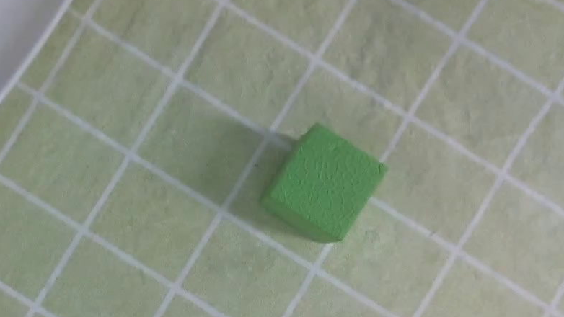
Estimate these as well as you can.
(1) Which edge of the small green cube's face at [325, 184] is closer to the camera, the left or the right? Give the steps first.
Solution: Normal (right, down, forward): x=0.16, y=-0.19, z=-0.97
Result: the left edge
